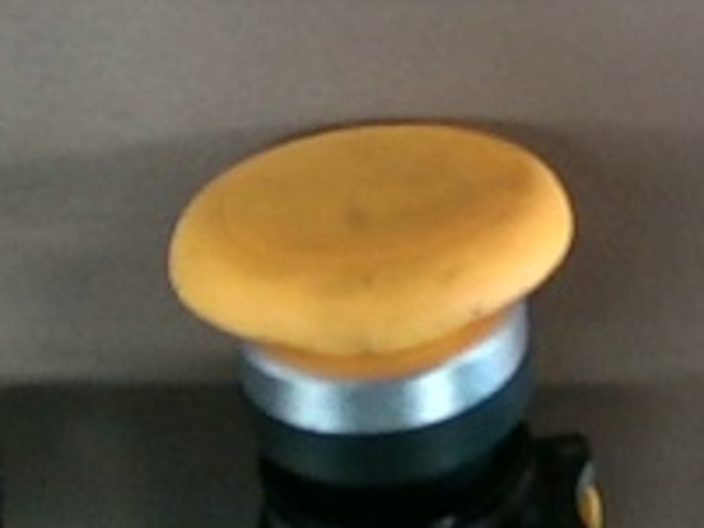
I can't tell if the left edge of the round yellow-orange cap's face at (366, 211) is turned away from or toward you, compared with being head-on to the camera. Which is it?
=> away
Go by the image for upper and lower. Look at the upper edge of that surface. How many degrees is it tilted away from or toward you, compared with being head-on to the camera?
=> away by 59 deg
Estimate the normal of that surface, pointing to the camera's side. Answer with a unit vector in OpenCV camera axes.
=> x=-0.10, y=-0.84, z=-0.54
